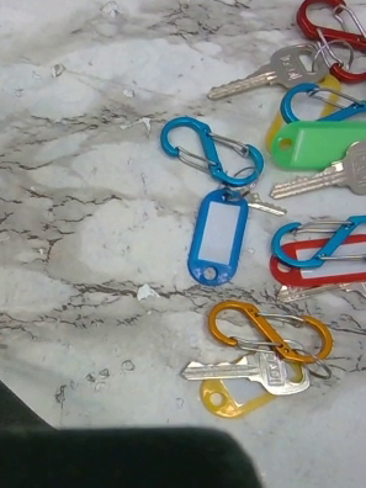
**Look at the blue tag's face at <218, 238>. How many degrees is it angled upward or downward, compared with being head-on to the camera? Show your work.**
Normal (right, down, forward): x=0.14, y=-0.22, z=-0.96
Result: 14° up

